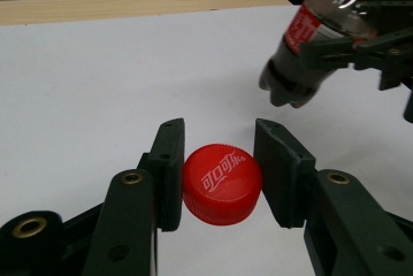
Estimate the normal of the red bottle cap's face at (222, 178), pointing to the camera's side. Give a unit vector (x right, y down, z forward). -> [0.09, -0.56, -0.83]
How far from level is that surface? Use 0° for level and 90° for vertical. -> 10°
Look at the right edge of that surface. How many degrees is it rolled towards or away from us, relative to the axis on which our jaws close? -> 4° away from us
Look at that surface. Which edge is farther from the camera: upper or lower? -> the upper edge
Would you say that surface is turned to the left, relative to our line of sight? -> no
